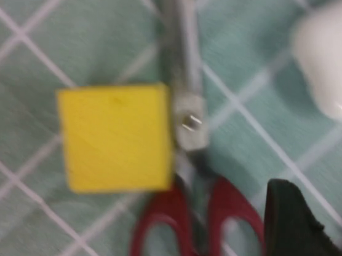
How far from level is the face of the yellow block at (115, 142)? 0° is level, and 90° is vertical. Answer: 2 degrees.
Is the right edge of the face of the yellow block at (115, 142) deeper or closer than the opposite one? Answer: Closer.
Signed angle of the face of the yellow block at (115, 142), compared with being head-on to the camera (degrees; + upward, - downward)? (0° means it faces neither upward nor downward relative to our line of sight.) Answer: -9
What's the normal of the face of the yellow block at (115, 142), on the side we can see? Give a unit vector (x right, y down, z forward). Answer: x=-0.09, y=0.12, z=-0.99
